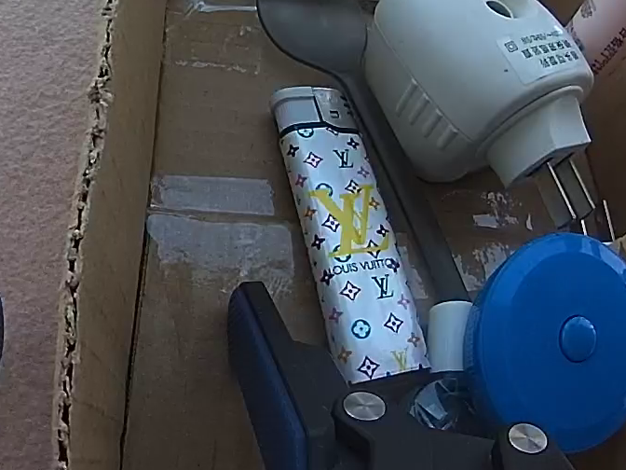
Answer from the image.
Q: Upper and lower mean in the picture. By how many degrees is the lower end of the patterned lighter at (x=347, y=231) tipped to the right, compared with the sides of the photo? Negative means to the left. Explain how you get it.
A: Ends: lower (x=385, y=381); upper (x=298, y=83)
Result: 16
